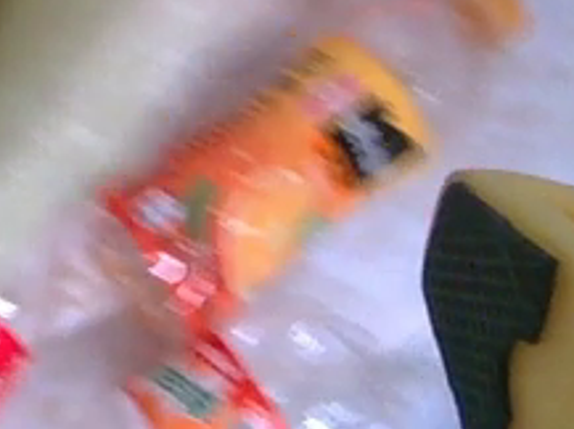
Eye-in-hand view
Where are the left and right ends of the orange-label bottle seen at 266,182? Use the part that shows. 136,286 and 397,77
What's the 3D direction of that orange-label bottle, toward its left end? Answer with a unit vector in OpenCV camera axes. [-0.71, 0.59, -0.38]
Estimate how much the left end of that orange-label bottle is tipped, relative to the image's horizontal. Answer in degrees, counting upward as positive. -39
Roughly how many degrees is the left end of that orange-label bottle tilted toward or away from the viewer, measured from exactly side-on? 23 degrees toward
